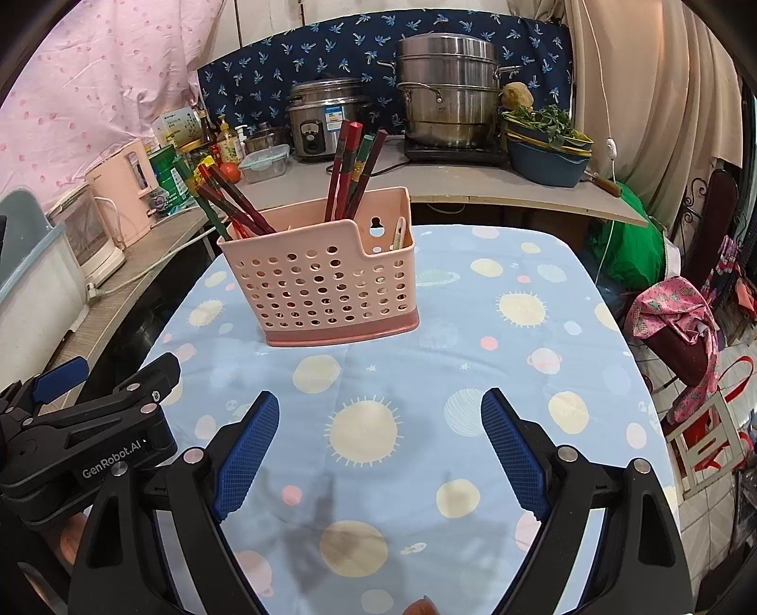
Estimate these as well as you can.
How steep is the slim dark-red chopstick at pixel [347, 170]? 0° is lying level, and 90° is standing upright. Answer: 62 degrees
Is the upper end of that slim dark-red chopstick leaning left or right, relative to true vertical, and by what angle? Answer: 16 degrees right
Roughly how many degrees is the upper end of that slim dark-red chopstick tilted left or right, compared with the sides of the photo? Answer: 11 degrees right
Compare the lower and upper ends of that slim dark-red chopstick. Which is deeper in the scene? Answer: Lower
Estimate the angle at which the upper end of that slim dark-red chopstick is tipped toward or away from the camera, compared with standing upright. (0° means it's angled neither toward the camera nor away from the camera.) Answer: 24 degrees toward
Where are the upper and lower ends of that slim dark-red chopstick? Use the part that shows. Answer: [356, 122] and [338, 219]
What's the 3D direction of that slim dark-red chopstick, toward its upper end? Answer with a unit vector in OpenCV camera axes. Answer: x=0.21, y=-0.43, z=-0.88
